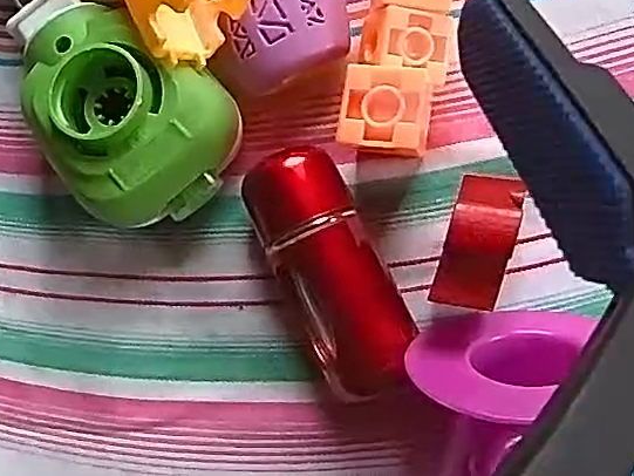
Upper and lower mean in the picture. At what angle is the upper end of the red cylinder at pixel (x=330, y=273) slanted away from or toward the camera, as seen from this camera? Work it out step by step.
Ends: upper (x=279, y=151); lower (x=381, y=393)
Axis, lower to upper (right, down, forward): (-0.38, -0.92, 0.10)
Result: Away by 3 degrees.
